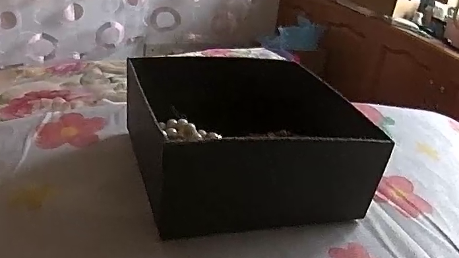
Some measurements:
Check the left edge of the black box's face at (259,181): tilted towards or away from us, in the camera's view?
towards us
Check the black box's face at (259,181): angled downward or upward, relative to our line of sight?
downward
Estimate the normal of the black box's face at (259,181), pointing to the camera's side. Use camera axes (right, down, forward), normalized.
[0.32, 0.47, -0.82]
